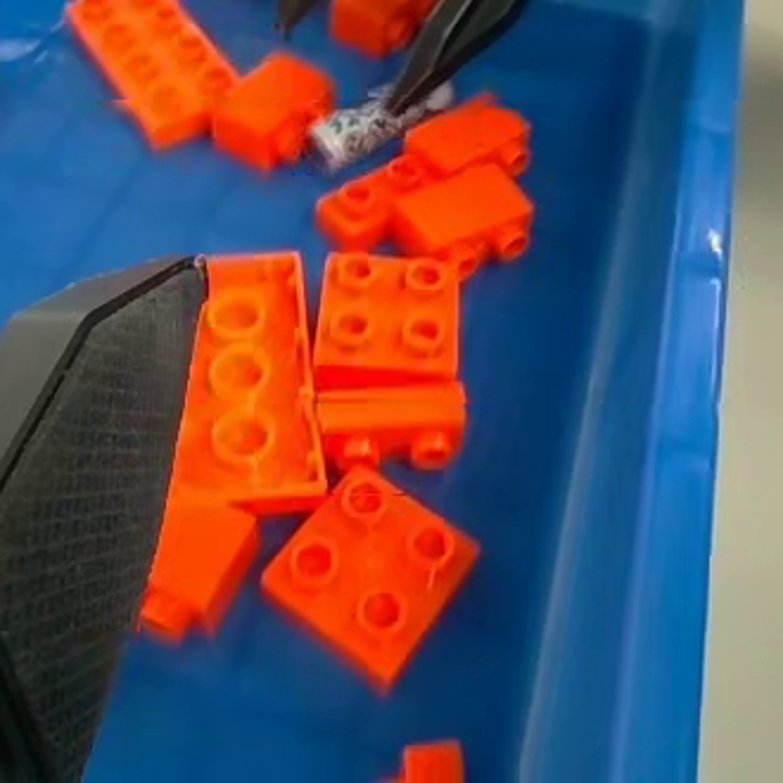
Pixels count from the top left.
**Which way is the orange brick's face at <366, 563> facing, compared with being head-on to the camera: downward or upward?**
Upward

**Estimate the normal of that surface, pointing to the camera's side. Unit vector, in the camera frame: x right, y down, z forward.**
(0.01, -0.53, -0.85)

